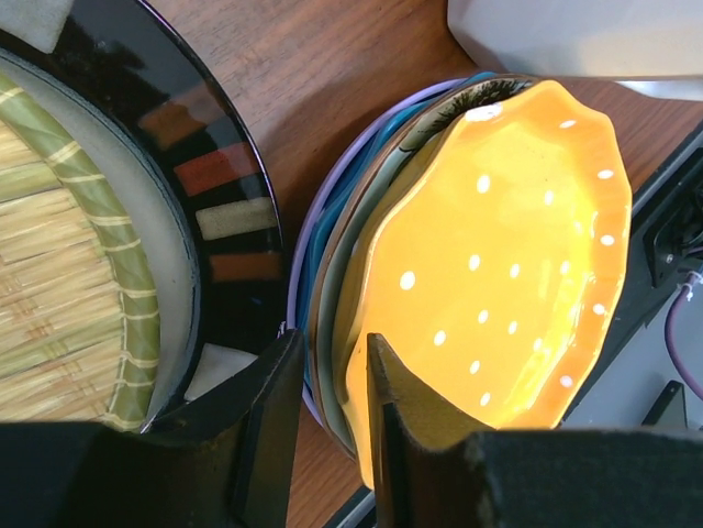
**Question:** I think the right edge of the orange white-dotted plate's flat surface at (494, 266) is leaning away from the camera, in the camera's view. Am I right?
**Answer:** yep

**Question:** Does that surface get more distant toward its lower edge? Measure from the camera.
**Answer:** yep

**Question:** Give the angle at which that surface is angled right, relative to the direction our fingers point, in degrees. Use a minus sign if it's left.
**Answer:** 36

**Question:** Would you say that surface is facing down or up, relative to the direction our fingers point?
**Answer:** up

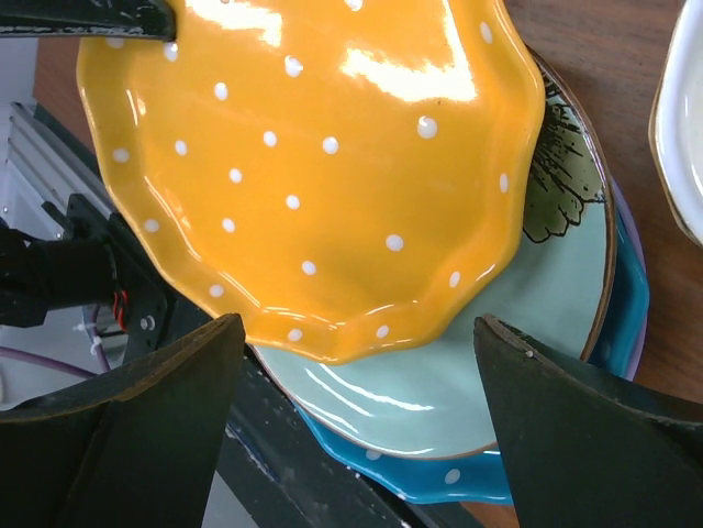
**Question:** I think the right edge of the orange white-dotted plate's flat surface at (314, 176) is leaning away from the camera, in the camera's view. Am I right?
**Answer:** nope

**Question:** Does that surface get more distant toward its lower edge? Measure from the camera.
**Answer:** yep

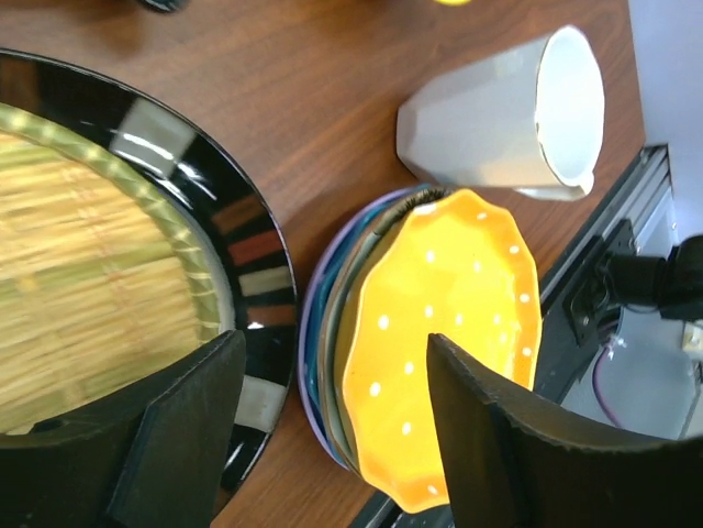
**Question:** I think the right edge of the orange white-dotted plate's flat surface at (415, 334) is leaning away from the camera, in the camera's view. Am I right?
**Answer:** yep

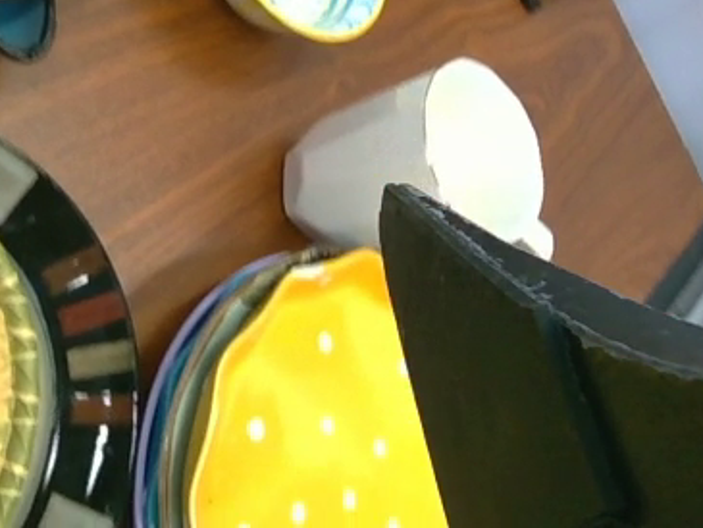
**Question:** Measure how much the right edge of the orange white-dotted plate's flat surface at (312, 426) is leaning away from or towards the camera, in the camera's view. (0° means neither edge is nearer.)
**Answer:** 42° away

